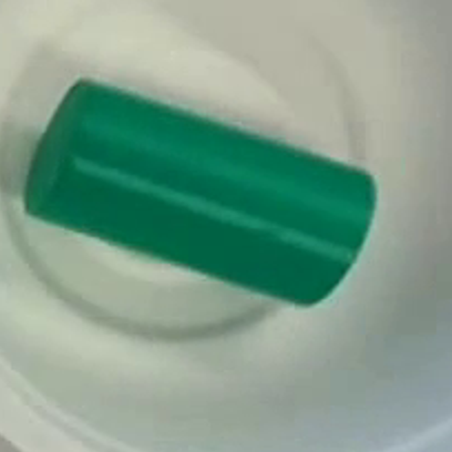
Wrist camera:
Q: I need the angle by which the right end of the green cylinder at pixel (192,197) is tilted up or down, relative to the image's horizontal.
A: 21 deg down.
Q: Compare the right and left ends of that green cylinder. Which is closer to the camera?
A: Left.
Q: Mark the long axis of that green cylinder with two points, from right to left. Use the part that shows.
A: (357,260) and (38,138)
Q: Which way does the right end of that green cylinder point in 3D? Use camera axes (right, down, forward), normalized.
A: [0.87, 0.39, 0.31]
